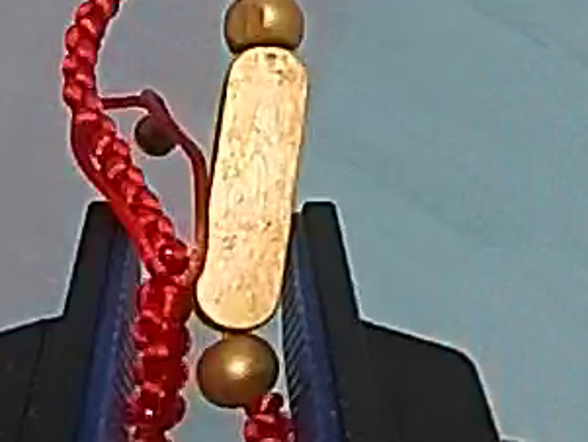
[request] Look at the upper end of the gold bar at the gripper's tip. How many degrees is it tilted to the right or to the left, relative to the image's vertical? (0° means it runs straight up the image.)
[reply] 8 degrees to the right
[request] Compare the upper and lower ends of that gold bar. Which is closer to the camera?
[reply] the lower end
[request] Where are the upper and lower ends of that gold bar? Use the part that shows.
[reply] x=272, y=47 and x=233, y=332
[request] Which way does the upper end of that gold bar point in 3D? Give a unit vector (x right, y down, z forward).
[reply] x=0.11, y=-0.96, z=0.27
